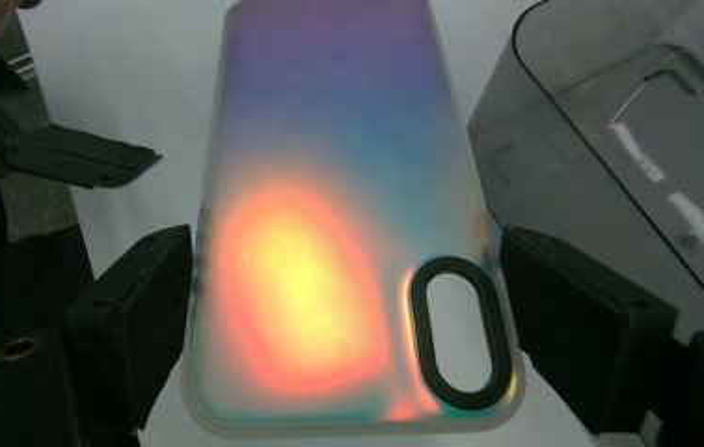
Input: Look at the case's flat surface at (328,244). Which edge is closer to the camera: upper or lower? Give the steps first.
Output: Normal (right, down, forward): x=0.08, y=-0.49, z=-0.87
Result: the lower edge
